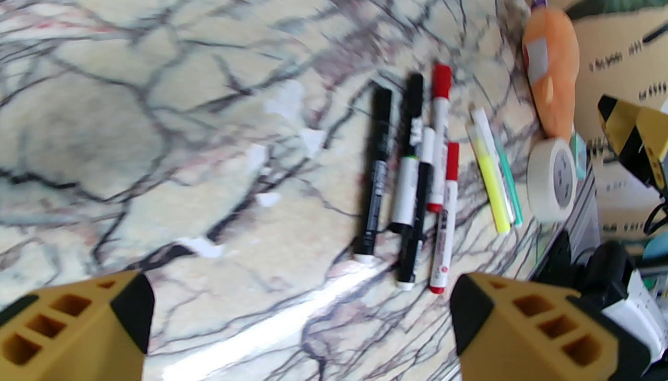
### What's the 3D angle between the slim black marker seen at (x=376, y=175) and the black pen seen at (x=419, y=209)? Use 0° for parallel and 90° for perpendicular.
5 deg

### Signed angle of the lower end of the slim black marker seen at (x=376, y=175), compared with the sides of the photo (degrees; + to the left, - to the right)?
6

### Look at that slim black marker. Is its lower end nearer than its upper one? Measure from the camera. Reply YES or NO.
YES

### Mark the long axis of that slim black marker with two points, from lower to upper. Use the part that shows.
(x=365, y=262) and (x=383, y=87)

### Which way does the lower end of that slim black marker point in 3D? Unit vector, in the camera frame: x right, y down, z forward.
x=-0.13, y=0.98, z=-0.16

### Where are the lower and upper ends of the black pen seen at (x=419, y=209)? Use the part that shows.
(x=401, y=289) and (x=431, y=127)

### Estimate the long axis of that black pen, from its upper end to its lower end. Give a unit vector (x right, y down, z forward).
x=-0.21, y=0.97, z=-0.12

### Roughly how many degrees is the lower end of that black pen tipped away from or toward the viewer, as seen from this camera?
7 deg toward

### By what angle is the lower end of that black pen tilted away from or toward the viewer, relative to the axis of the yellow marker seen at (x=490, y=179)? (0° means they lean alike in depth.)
24 deg toward

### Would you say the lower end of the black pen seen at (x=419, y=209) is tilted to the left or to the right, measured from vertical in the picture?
left

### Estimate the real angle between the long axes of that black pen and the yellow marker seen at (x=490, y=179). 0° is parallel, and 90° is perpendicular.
39 deg

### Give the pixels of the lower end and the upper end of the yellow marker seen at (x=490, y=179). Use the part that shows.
(x=505, y=233) and (x=472, y=126)

